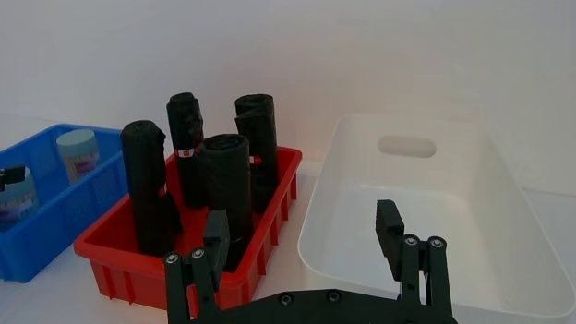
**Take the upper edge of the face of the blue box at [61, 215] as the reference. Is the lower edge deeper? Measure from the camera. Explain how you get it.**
Normal (right, down, forward): (0.96, 0.19, -0.21)
Result: Yes.

